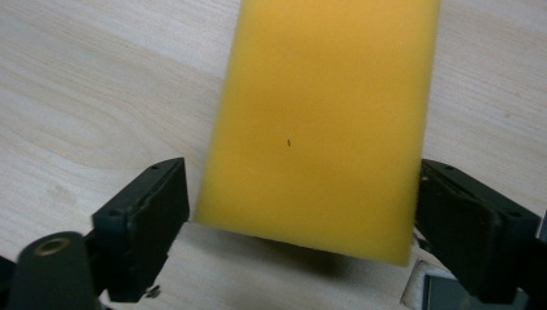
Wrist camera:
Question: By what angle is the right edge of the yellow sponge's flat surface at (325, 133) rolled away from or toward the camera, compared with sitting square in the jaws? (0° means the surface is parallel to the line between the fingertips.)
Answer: 3 degrees toward.

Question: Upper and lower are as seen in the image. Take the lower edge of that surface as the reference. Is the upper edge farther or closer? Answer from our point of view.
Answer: Farther.

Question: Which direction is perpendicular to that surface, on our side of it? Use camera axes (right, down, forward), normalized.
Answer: [-0.04, -0.13, -0.99]

